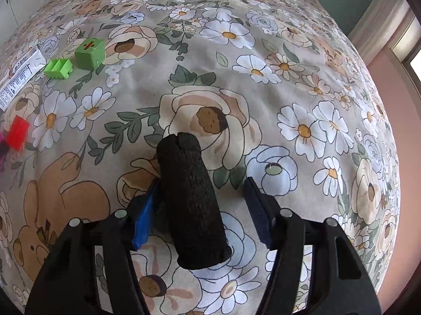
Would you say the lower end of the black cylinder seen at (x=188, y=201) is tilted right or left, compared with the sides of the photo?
right

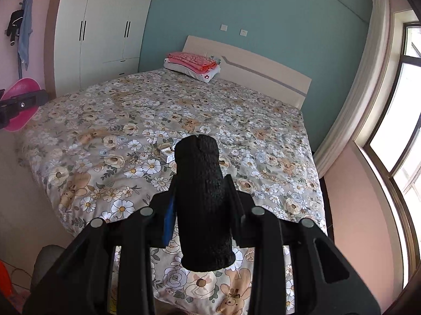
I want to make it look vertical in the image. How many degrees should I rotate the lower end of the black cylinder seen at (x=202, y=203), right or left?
turn it left by 6°

